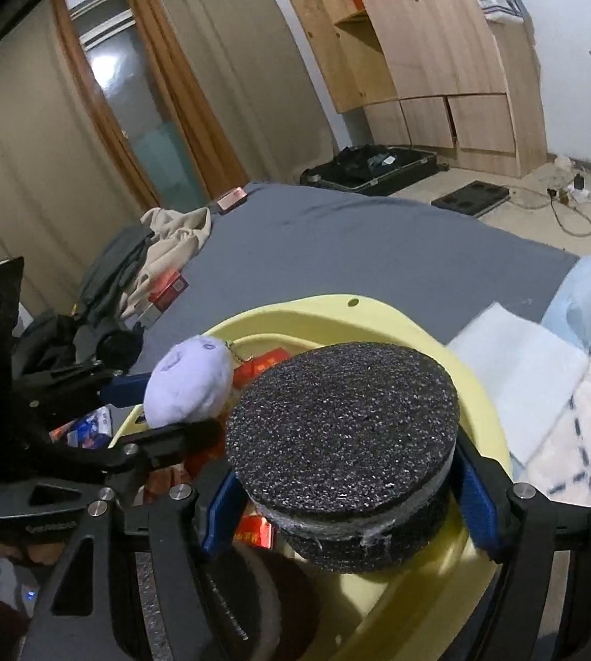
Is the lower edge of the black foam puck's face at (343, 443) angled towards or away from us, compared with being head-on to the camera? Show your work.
Normal (right, down, forward): x=-0.20, y=-0.84, z=-0.51
Result: towards
